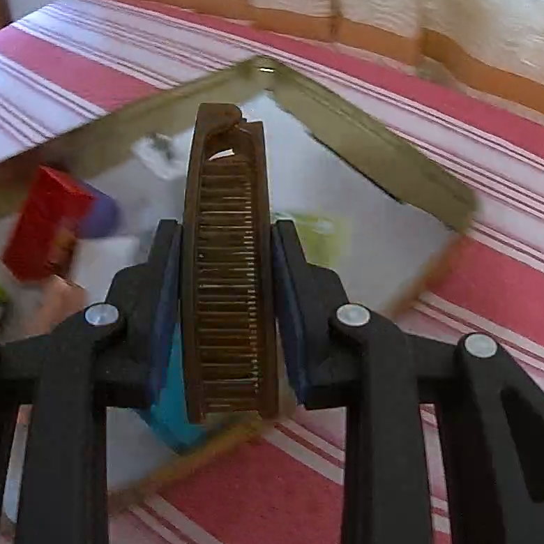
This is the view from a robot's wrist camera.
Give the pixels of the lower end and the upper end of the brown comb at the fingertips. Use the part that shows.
(230,426) and (230,102)
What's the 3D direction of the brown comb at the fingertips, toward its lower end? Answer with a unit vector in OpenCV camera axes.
(0.05, 0.95, -0.31)
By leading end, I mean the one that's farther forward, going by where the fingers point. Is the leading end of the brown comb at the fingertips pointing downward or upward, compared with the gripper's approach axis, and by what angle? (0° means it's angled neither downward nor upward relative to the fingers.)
37 degrees up
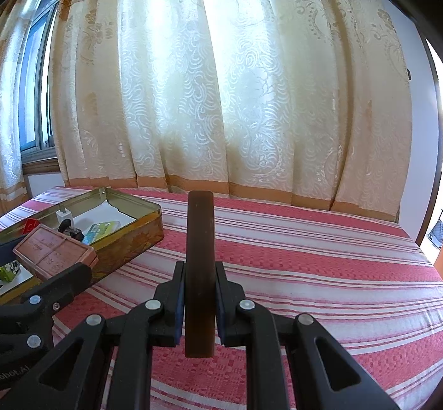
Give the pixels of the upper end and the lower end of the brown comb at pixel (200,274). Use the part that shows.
(201,191) and (199,357)
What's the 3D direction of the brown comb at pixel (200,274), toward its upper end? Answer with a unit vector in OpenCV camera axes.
(-0.03, -0.91, 0.40)
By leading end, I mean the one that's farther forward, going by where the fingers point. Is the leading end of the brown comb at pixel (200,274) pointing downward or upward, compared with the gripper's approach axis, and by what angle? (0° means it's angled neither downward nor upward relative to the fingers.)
55 degrees up
